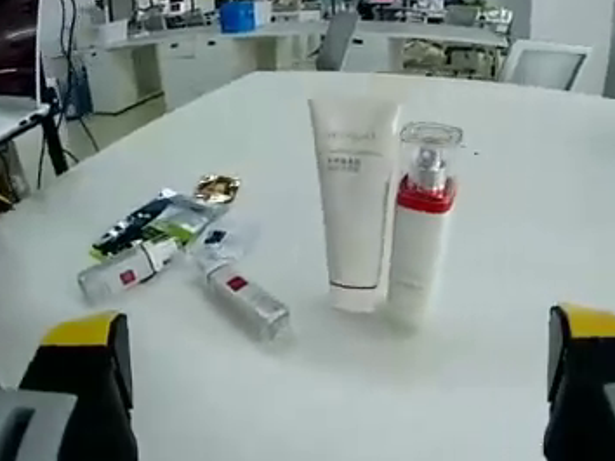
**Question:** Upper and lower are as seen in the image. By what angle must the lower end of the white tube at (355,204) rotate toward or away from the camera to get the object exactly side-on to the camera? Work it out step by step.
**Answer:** Ends: lower (354,310); upper (355,98)
Axis, upper to lower (right, down, forward): (0.05, 0.85, 0.52)
Result: Turn it 30 degrees toward the camera

